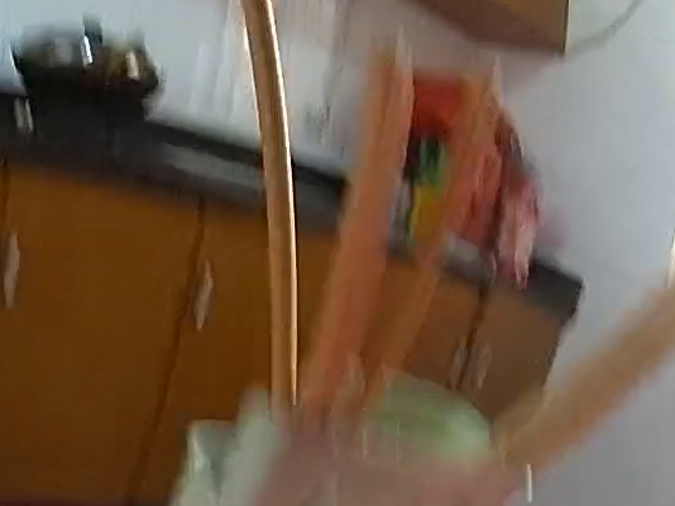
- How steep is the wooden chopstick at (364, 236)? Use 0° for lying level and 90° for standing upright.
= 61°
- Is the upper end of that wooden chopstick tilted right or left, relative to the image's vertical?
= right
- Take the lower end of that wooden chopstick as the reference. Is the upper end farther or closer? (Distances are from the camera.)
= closer
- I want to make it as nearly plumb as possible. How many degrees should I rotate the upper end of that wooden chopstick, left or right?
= turn it right by 2°
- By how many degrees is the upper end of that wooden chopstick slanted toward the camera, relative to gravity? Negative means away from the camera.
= 29
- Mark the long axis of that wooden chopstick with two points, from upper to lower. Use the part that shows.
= (396, 52) and (313, 419)
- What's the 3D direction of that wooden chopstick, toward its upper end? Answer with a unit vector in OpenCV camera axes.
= x=0.23, y=-0.80, z=-0.56
